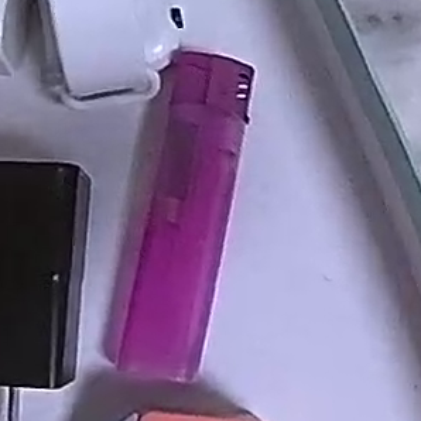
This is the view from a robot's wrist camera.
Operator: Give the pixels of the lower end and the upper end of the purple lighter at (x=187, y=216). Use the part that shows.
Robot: (x=157, y=377) and (x=214, y=54)
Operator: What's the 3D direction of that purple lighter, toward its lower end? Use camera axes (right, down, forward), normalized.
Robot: (-0.16, 0.98, -0.15)
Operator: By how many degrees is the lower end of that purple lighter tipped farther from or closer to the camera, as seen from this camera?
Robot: 8° closer
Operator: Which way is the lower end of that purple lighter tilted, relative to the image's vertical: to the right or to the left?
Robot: left
